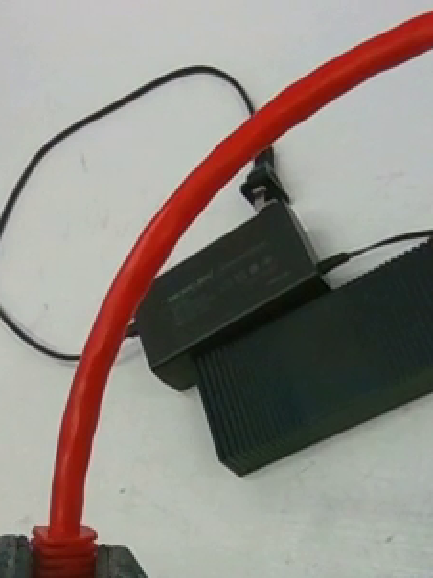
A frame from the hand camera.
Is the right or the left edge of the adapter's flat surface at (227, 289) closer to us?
right
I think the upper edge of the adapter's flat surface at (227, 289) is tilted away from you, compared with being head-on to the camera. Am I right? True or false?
true
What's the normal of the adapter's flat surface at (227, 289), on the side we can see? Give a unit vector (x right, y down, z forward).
(-0.43, -0.44, -0.79)
